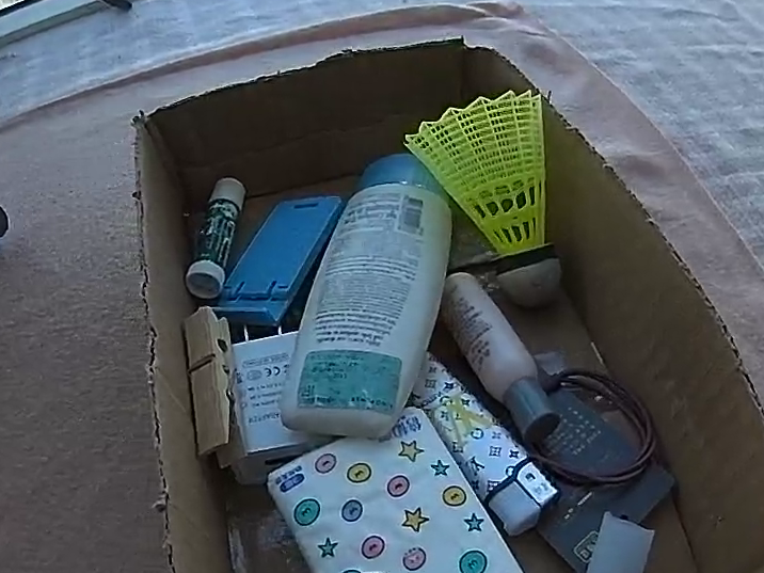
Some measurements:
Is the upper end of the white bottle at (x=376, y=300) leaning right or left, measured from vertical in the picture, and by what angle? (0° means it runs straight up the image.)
right by 17°
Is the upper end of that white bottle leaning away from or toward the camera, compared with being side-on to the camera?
away from the camera
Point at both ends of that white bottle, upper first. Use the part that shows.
(x=418, y=157) and (x=328, y=442)
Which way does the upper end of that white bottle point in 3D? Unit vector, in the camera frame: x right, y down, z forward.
(0.22, -0.69, 0.69)
